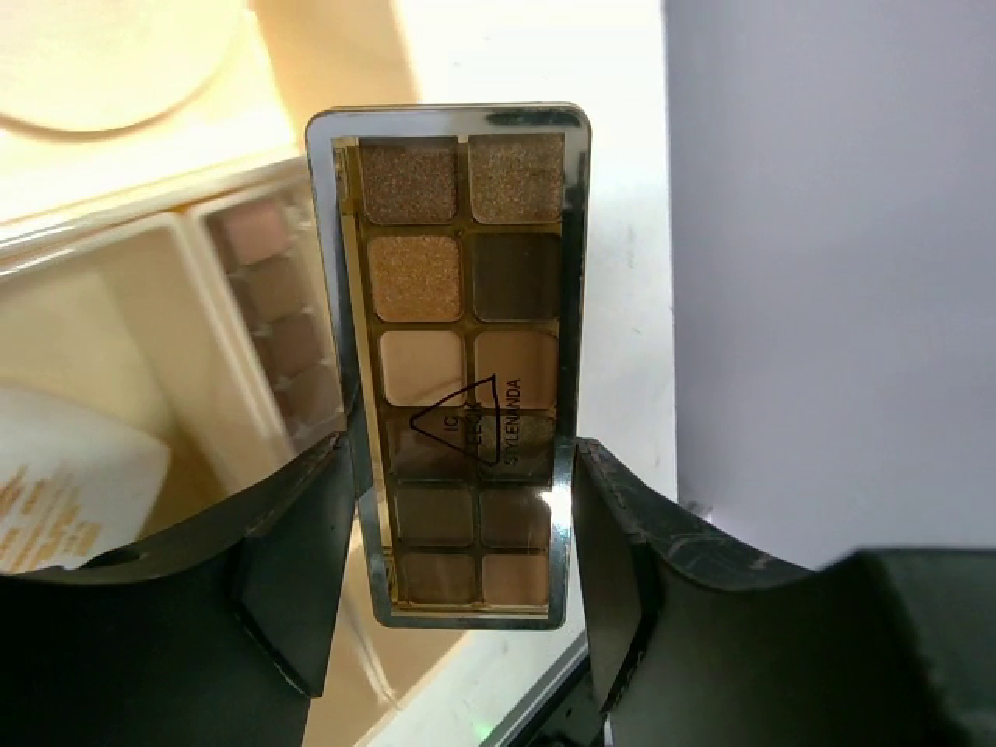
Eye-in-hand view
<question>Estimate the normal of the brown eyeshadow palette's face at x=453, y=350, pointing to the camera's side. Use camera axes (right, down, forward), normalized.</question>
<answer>[0.00, 0.43, -0.91]</answer>
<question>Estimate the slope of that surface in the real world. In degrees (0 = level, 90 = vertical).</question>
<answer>49 deg.</answer>
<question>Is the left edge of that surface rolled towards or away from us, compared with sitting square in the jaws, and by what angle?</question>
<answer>0 deg.</answer>
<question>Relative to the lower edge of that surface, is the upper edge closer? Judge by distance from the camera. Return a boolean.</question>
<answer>True</answer>
